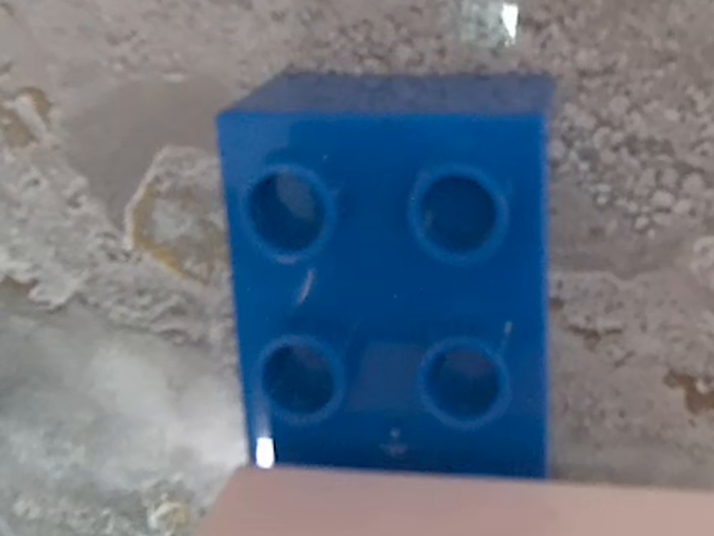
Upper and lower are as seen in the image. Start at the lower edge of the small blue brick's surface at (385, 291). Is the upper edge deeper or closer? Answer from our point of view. closer
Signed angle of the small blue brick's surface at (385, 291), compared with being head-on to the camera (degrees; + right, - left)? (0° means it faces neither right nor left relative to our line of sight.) -11
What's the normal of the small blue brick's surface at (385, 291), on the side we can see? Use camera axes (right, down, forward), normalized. x=-0.20, y=0.33, z=-0.92
